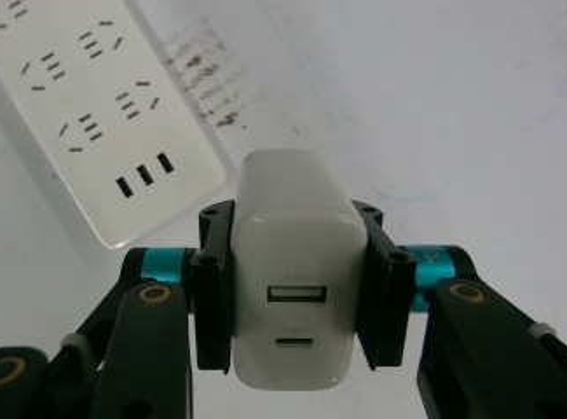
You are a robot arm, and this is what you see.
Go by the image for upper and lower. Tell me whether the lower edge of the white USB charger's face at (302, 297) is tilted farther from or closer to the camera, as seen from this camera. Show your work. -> Normal (right, down, forward): [0.11, 0.33, -0.94]
Result: Farther
